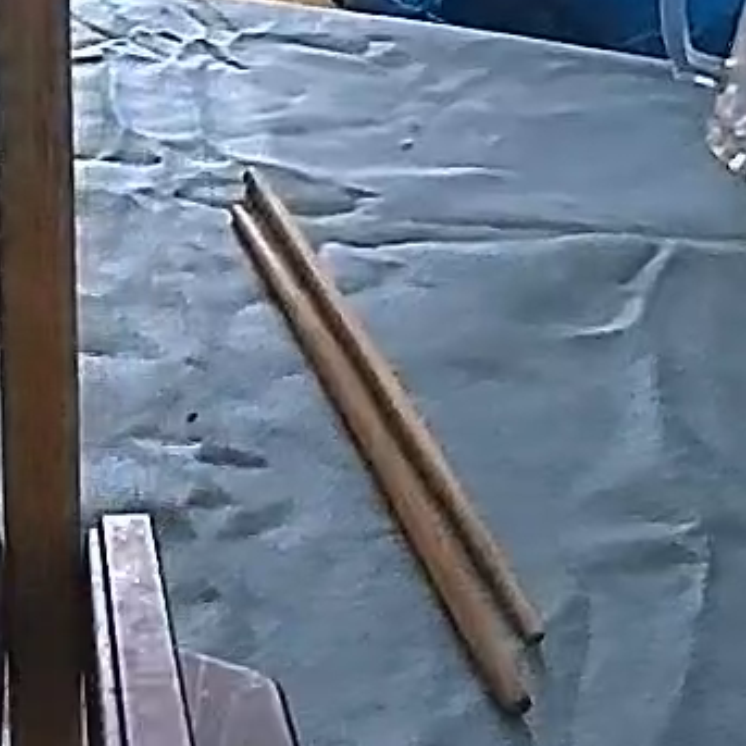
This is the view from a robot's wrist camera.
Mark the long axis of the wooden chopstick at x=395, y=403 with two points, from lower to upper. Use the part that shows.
x=537, y=640 and x=247, y=169
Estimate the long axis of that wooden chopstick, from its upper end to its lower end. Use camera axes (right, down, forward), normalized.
[0.39, 0.62, -0.68]
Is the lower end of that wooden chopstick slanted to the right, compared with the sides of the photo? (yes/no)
Yes.
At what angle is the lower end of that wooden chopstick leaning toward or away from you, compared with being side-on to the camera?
44 degrees toward.
